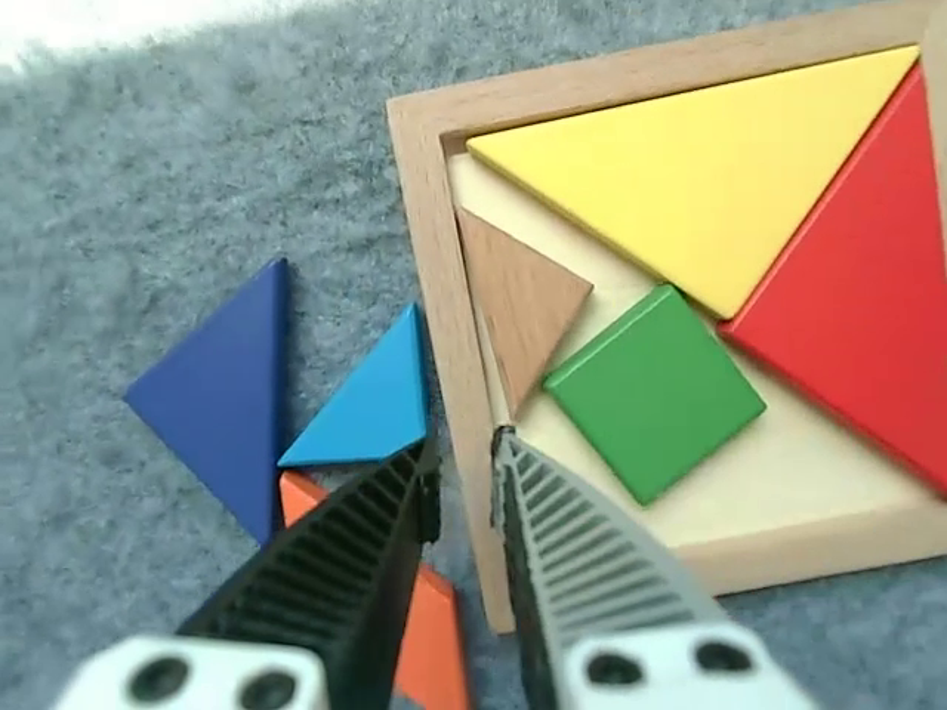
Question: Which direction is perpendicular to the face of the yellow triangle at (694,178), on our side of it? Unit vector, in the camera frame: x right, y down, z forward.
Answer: [-0.03, 0.08, -1.00]

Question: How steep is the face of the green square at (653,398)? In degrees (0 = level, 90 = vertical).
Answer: 1 deg

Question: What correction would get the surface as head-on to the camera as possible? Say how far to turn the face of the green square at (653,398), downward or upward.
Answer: turn it 9 deg upward

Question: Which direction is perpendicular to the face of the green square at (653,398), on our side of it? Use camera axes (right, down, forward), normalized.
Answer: [-0.04, 0.09, -0.99]

